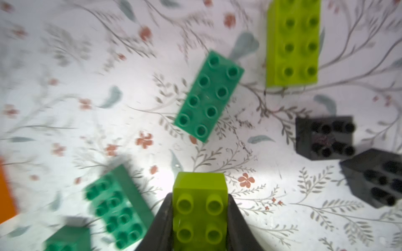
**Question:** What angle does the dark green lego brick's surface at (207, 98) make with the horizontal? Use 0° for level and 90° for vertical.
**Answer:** 2°.

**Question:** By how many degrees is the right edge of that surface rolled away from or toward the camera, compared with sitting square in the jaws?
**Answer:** 1° toward.

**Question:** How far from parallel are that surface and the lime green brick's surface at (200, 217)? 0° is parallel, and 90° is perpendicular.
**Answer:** 5°.

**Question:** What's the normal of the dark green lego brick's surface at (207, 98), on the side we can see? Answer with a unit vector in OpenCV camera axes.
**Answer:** (-0.02, 0.10, -0.99)

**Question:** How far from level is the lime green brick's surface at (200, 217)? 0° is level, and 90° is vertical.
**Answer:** 5°.

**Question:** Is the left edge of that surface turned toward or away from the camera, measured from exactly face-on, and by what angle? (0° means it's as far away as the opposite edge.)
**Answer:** 1° toward.

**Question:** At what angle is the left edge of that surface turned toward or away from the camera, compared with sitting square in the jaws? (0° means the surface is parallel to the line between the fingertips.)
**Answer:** 0°.

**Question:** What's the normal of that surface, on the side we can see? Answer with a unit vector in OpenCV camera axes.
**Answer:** (0.01, 0.03, -1.00)

